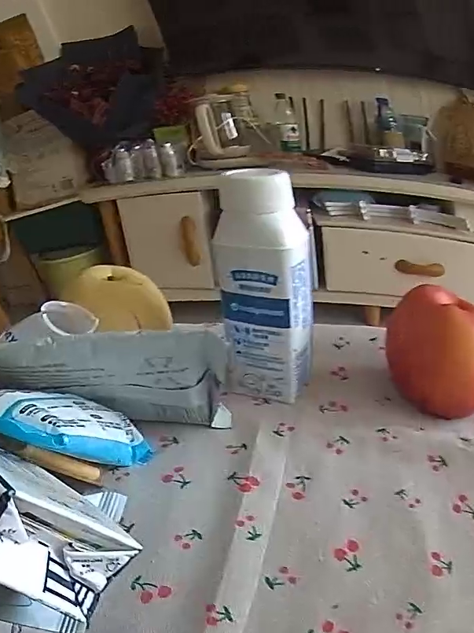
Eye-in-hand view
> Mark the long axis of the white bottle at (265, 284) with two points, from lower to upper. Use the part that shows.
(270, 401) and (250, 168)
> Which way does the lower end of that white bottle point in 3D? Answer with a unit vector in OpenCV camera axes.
x=0.05, y=0.94, z=0.34
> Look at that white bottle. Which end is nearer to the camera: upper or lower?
Upper
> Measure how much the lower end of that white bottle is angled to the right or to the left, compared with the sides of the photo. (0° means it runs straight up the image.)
Right by 5°
